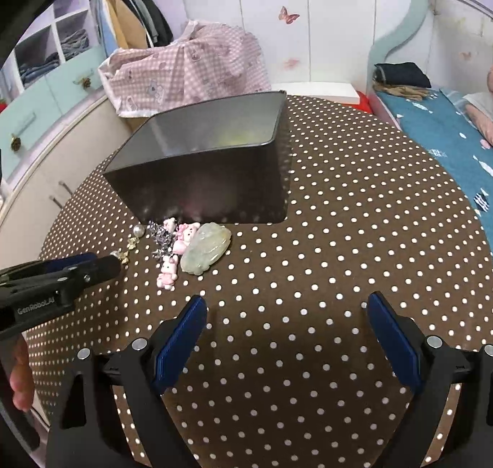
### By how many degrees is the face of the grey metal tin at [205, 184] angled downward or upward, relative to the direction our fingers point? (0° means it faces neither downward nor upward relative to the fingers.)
42 deg downward

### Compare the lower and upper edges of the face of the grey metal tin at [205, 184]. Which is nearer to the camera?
The upper edge

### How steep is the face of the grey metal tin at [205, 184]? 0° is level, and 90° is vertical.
89 deg

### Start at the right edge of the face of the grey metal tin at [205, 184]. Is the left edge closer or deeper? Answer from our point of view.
Deeper

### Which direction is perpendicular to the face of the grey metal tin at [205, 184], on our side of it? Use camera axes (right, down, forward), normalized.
x=-0.17, y=0.82, z=-0.55

